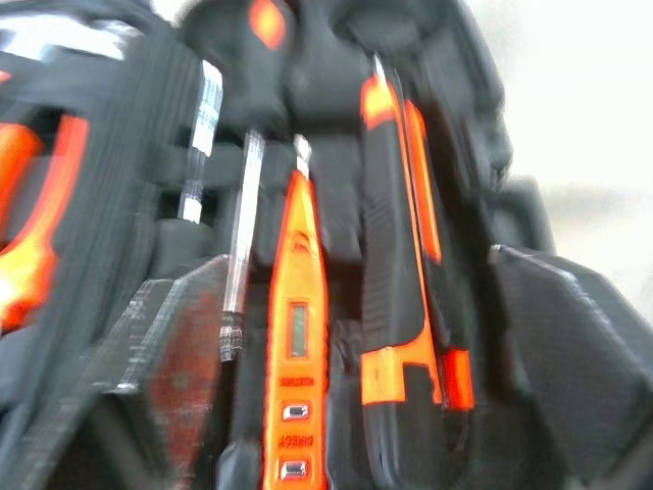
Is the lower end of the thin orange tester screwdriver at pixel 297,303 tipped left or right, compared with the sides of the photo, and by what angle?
Left by 1°
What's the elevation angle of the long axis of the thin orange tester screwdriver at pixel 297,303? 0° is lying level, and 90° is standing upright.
1°
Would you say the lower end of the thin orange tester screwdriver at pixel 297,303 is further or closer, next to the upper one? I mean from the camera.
Closer
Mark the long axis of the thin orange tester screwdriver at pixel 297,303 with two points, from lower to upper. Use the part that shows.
293,489 and 302,136
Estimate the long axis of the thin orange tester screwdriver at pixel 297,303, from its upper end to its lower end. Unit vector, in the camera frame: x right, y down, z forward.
[0.01, 0.87, -0.50]
